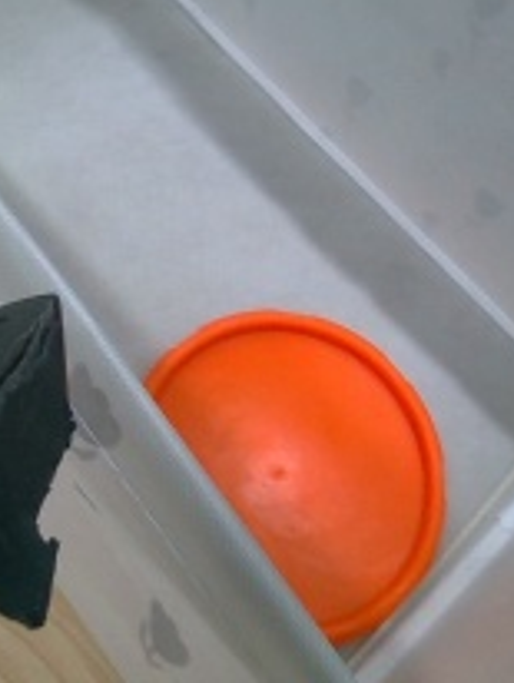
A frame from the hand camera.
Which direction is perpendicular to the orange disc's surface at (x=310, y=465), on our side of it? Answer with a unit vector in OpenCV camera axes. [0.19, -0.42, -0.89]
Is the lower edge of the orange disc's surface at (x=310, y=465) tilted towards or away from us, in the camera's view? towards
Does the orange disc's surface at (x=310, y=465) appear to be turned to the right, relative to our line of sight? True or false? true
